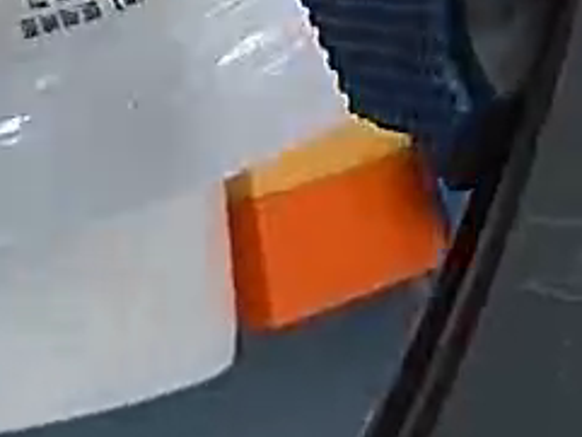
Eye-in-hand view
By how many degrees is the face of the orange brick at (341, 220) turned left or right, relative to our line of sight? 38° right
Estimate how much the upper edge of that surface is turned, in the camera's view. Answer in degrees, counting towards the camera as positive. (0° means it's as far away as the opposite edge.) 0
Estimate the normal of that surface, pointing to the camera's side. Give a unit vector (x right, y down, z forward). [0.60, 0.00, -0.80]
